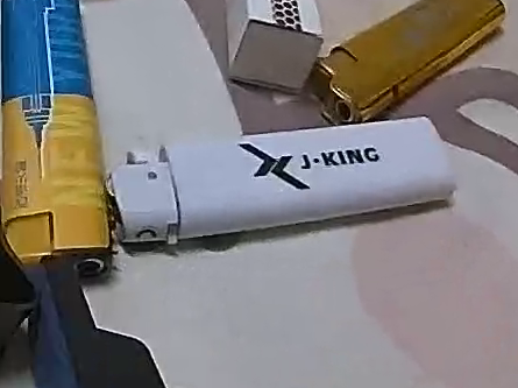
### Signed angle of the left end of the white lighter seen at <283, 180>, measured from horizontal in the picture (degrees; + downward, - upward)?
8

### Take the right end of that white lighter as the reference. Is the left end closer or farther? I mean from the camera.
closer

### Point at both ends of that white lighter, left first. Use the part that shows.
<111, 200> and <452, 155>

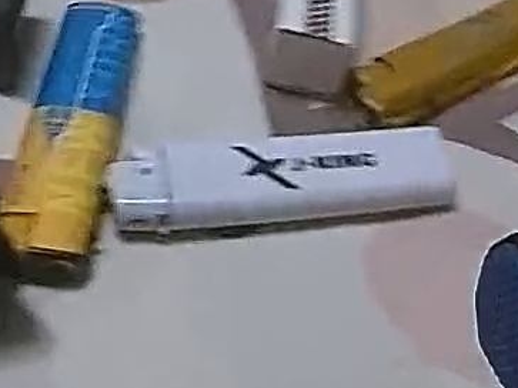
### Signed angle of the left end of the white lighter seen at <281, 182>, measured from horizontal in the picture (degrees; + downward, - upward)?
7

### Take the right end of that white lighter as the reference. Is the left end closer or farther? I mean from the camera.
closer

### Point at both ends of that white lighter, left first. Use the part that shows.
<109, 199> and <452, 159>

